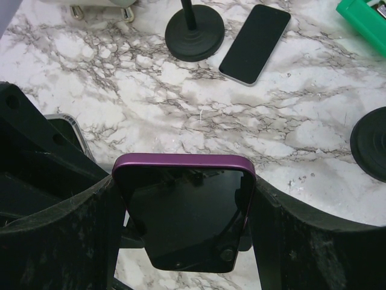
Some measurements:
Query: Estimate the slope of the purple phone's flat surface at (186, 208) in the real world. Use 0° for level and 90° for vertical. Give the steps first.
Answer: Normal (right, down, forward): [-0.07, 0.61, -0.79]
Up: [-0.22, -0.21, -0.95]
Result: 51 degrees.
